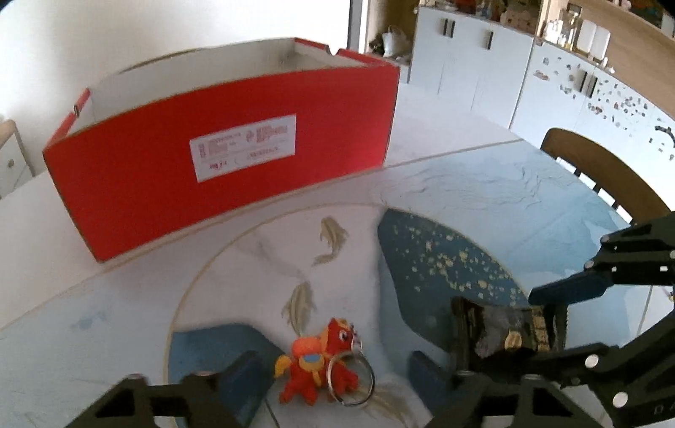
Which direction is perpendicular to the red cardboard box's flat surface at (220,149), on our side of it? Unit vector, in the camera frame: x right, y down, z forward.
(0.51, 0.61, -0.61)
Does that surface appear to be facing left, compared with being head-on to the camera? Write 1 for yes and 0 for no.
0
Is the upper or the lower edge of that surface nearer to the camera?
Upper
